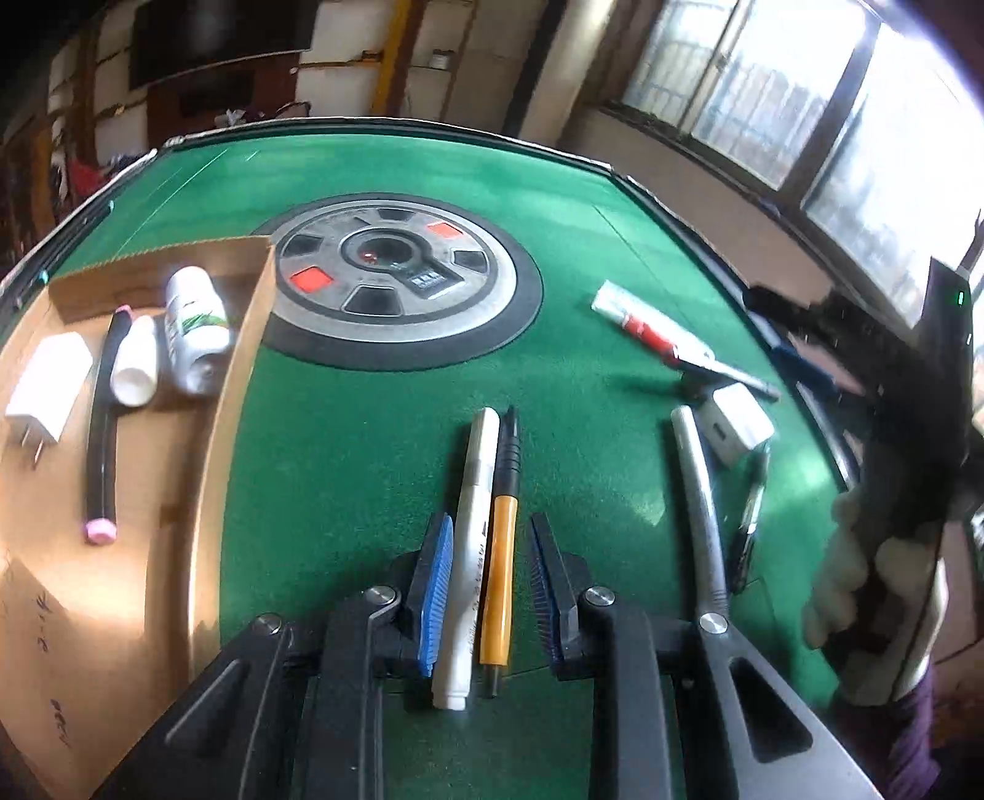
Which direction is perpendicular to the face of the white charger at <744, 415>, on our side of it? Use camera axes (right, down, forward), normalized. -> x=0.24, y=-0.59, z=-0.77
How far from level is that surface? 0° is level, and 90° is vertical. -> 2 degrees
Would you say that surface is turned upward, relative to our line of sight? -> yes
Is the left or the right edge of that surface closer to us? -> left
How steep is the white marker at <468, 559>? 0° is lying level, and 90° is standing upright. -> 1 degree
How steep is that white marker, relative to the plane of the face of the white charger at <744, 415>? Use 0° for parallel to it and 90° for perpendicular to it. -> 3 degrees
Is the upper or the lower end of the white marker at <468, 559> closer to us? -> lower
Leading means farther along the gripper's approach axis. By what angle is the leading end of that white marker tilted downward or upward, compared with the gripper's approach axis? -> up by 37 degrees
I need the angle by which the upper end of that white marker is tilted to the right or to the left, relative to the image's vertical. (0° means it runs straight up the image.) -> right by 7 degrees
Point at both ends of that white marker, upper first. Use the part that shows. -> <486, 407> and <450, 709>
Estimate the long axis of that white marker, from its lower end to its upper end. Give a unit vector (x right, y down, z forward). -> x=0.08, y=-0.75, z=0.66
